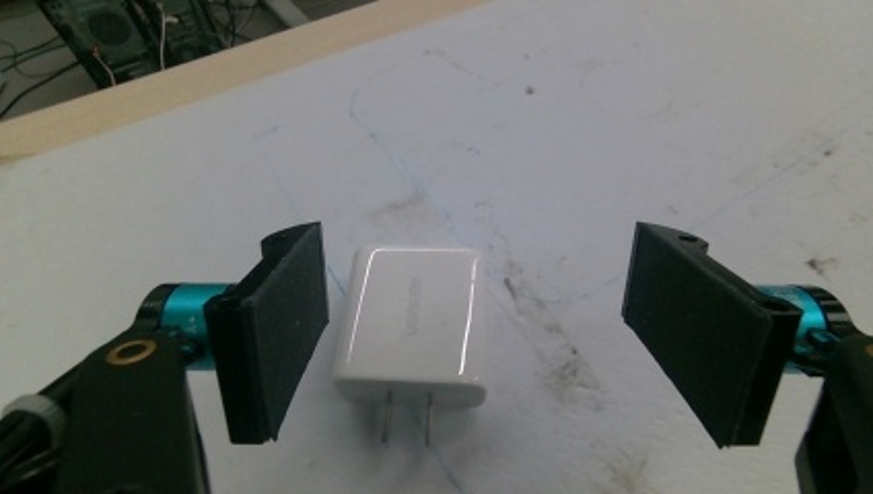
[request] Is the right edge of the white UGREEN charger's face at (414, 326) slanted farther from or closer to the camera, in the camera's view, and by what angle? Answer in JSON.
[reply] {"direction": "closer", "degrees": 3}
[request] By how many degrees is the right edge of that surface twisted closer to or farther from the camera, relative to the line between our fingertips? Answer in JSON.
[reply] {"direction": "none", "degrees": 0}
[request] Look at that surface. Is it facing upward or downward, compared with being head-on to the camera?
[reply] up
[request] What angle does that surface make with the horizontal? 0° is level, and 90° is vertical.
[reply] 2 deg
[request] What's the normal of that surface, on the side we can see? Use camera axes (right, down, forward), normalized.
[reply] [0.00, -0.59, -0.81]
